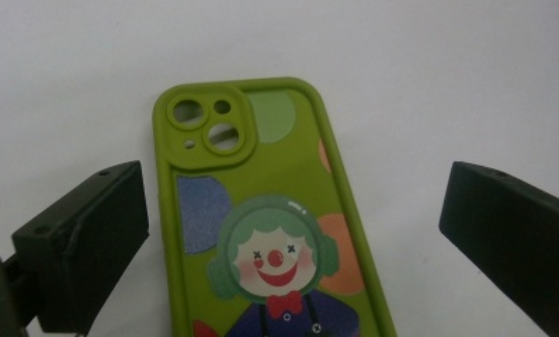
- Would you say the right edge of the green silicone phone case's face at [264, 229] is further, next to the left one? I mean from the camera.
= yes
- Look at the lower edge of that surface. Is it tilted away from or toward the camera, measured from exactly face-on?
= toward
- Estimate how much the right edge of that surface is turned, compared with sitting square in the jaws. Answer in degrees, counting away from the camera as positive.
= 7
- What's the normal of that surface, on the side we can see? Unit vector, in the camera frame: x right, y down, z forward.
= x=0.18, y=-0.40, z=-0.90
